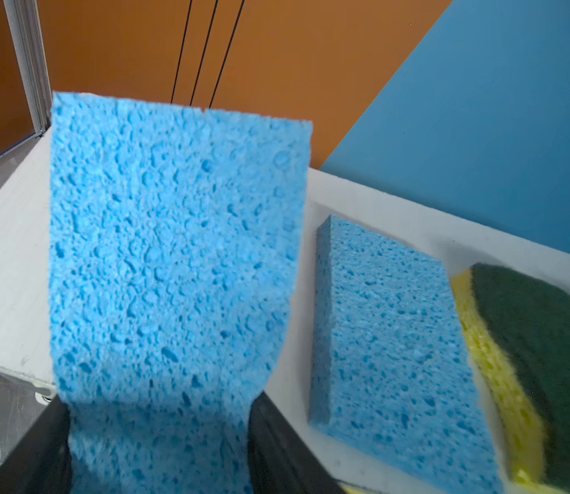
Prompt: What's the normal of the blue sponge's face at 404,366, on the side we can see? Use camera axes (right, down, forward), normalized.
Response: x=0.48, y=-0.52, z=-0.70

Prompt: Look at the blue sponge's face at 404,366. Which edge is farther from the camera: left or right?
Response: The right edge.

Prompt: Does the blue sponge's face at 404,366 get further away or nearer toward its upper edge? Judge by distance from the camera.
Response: Further away.

